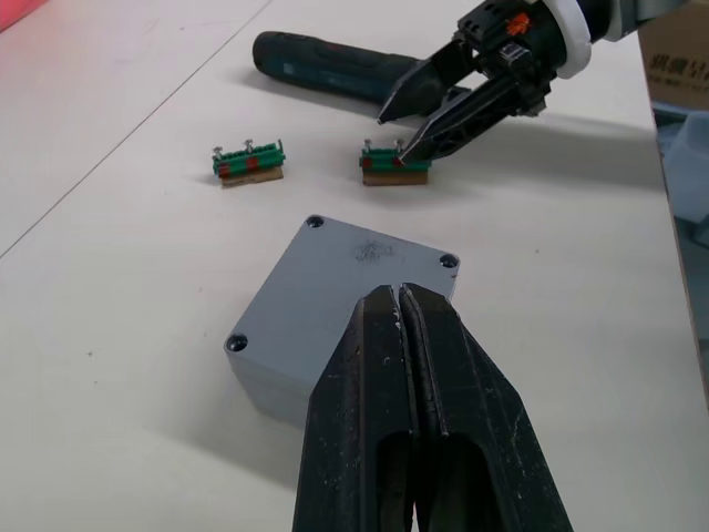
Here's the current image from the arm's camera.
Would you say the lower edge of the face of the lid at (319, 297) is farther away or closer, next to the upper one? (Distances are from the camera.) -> Closer.
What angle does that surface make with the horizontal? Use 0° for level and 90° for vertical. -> 1°.
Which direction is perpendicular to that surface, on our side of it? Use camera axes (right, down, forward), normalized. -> x=-0.01, y=-0.63, z=-0.78
